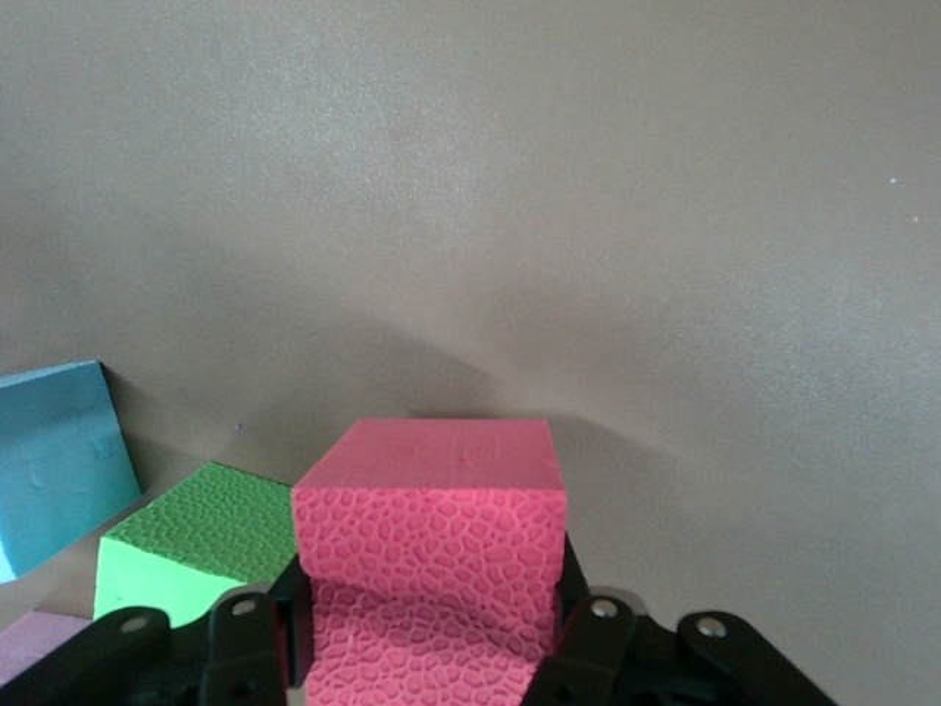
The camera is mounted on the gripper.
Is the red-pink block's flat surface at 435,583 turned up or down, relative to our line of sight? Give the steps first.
Normal (right, down, forward): (-0.03, 0.14, -0.99)
Result: down

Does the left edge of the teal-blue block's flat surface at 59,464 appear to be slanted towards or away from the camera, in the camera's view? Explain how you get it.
Normal (right, down, forward): (0.97, -0.15, -0.17)
Result: towards

